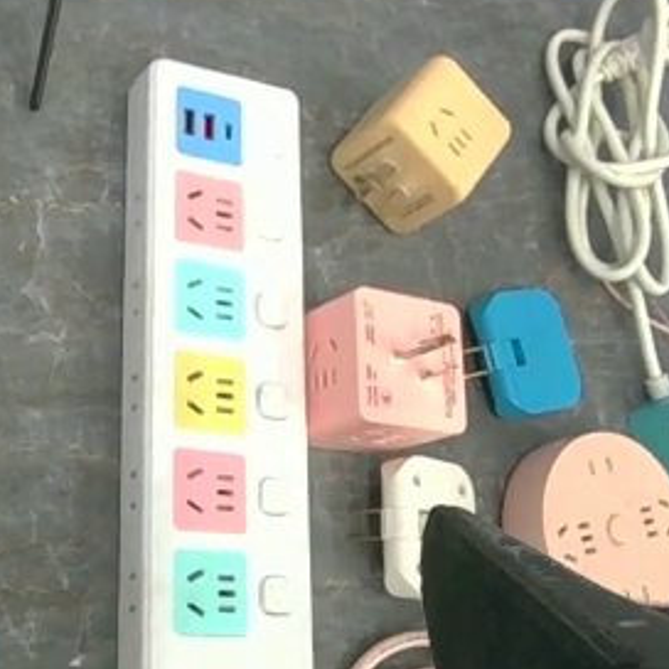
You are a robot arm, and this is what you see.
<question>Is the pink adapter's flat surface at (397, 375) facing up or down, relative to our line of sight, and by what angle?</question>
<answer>up by 17°</answer>
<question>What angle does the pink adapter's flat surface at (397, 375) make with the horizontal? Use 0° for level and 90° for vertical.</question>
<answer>3°</answer>
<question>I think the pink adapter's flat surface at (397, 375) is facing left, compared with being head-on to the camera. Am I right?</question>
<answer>no</answer>
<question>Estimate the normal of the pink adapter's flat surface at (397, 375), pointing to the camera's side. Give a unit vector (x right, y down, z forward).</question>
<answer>(0.60, -0.26, -0.76)</answer>
